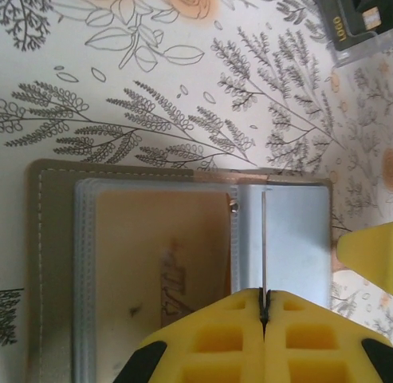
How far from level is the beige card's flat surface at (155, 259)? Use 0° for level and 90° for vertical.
2°
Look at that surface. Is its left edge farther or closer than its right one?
Closer
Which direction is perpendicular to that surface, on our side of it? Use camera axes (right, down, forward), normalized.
[0.53, -0.07, -0.85]
